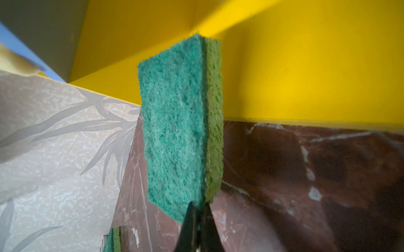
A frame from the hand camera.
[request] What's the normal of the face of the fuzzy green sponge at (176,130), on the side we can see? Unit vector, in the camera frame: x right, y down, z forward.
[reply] [-0.65, 0.09, -0.76]
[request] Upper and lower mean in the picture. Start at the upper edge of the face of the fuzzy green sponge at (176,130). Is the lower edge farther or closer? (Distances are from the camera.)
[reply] Farther.
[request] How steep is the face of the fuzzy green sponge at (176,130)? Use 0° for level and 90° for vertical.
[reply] 21 deg.
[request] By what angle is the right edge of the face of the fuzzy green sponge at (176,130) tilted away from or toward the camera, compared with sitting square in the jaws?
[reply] Toward by 43 deg.
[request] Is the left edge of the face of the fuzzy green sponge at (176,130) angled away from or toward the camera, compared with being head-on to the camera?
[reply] Away.
